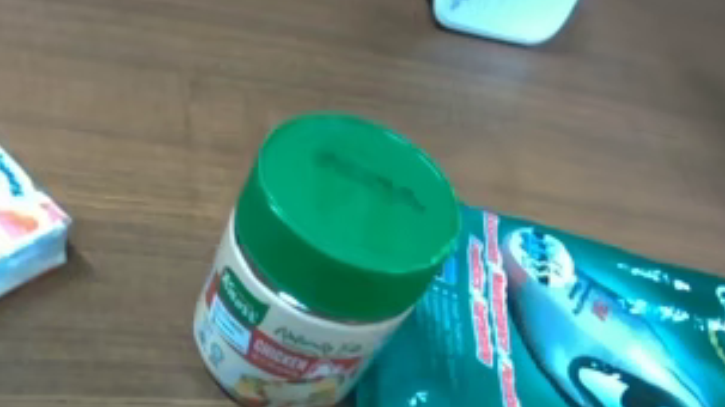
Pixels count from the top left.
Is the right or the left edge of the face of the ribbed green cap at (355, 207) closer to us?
left
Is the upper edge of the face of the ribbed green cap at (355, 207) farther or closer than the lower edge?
farther
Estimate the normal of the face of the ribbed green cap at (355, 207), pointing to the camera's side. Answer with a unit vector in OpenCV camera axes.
[0.38, -0.67, -0.64]
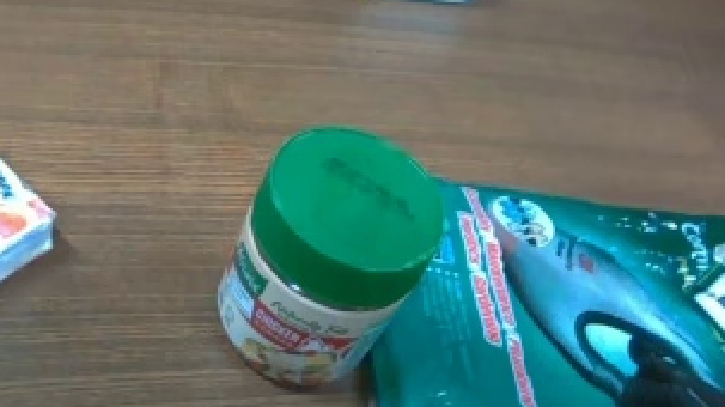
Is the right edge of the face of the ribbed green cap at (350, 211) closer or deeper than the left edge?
deeper
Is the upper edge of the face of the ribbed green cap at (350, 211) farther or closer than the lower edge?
farther
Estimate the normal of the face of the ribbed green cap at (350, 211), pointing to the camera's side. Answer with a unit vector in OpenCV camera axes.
[0.34, -0.61, -0.72]
